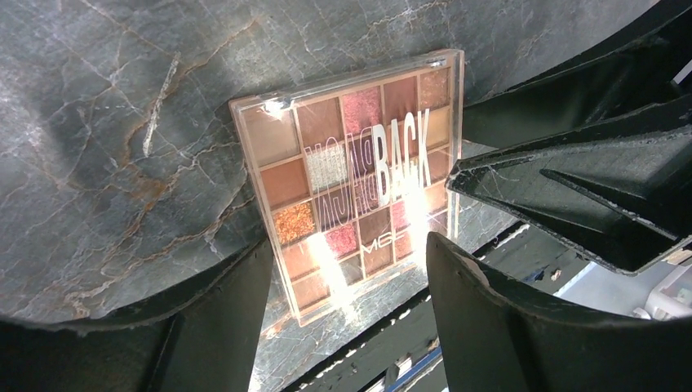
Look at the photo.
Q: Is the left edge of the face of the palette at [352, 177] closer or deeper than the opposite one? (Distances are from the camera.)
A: closer
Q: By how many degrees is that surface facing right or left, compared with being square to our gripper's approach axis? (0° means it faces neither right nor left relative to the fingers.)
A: right by 32°
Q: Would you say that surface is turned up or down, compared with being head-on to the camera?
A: down
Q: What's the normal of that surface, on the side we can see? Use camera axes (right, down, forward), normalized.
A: x=0.49, y=0.39, z=-0.78
